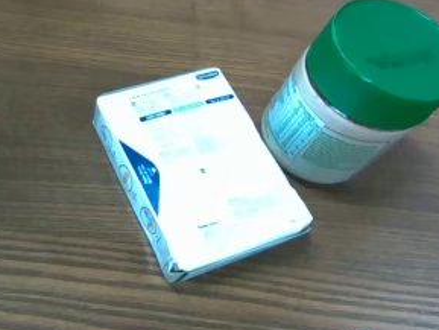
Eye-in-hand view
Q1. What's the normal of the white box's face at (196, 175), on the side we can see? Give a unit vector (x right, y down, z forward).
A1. x=0.32, y=-0.48, z=-0.82

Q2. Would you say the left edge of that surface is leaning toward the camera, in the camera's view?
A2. yep

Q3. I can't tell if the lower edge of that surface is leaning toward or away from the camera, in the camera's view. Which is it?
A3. toward

